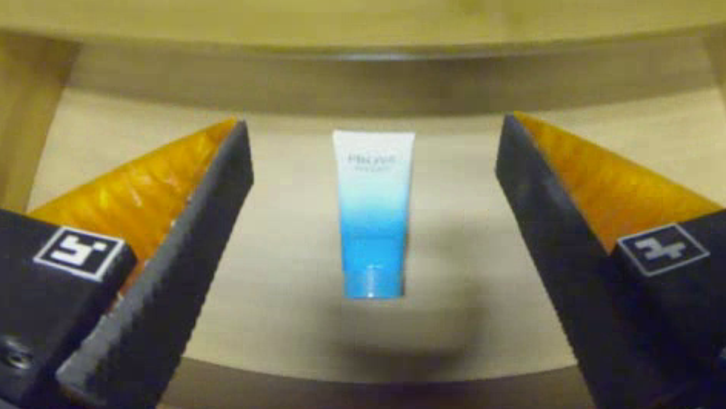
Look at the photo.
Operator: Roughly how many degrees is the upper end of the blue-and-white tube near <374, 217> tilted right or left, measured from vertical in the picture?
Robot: 1° right.
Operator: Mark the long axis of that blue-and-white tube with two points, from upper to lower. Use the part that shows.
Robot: <376, 130> and <372, 300>
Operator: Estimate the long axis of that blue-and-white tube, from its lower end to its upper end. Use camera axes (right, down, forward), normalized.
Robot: x=0.03, y=-1.00, z=0.01
